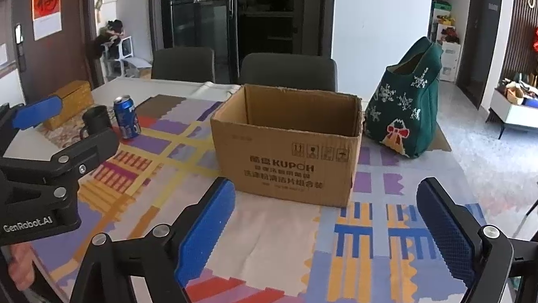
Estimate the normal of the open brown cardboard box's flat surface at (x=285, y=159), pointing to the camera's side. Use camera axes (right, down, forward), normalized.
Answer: [-0.32, 0.60, -0.74]
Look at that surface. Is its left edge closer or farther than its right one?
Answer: farther
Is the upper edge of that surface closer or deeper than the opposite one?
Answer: closer
